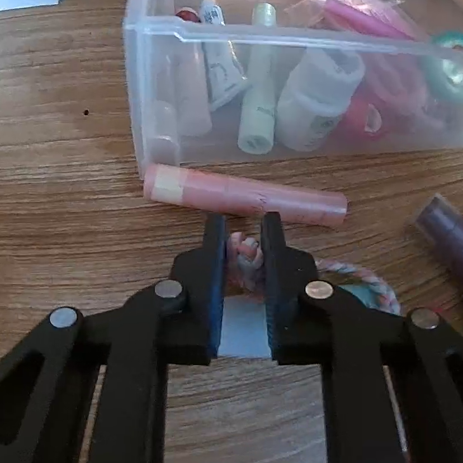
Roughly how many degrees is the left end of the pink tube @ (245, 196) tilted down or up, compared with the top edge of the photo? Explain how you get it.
Ends: left (144, 177); right (346, 211)
Result: Up by 10 degrees.
